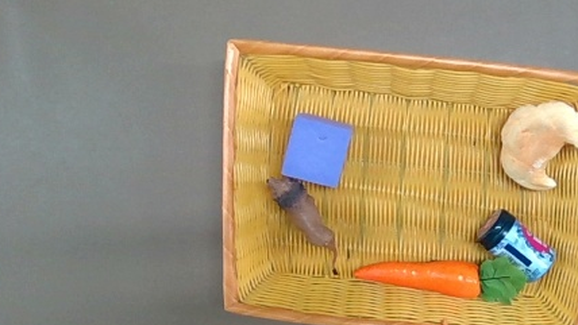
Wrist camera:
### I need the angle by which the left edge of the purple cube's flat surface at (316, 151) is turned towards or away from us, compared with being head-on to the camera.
Away by 7 degrees

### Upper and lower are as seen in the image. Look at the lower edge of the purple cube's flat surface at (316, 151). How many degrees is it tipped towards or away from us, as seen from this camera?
Away by 2 degrees

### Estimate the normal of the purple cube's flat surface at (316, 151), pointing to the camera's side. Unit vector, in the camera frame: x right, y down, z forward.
[-0.18, 0.05, -0.98]

